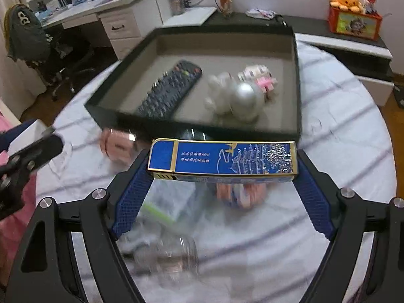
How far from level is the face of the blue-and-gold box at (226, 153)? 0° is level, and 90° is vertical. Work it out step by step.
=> Normal (right, down, forward): (-0.13, -0.51, -0.85)
Up: (-0.19, -0.52, -0.83)
Result: 4°
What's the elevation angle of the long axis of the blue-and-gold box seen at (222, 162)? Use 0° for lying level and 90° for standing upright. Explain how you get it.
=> Ends: left (148, 157); right (297, 161)
Axis, right to left (right, down, forward): (-0.98, -0.04, 0.18)
Up: (-0.19, -0.52, -0.83)
Result: 3°
